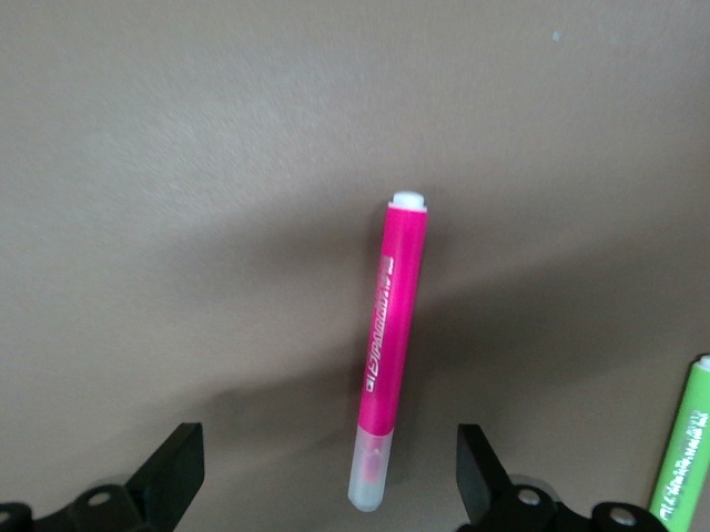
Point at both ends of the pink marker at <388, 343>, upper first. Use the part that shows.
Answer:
<410, 191> and <364, 511>
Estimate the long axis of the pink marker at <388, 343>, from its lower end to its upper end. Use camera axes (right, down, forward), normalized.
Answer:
x=0.12, y=-0.97, z=-0.21
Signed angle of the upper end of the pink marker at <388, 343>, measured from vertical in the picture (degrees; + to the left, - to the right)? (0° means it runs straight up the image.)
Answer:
-8
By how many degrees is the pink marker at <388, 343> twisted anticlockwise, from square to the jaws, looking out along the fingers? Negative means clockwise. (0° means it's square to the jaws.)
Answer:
-8
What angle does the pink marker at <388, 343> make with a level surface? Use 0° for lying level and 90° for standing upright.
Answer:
2 degrees.
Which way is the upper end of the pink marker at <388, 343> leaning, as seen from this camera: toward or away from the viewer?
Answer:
Toward.
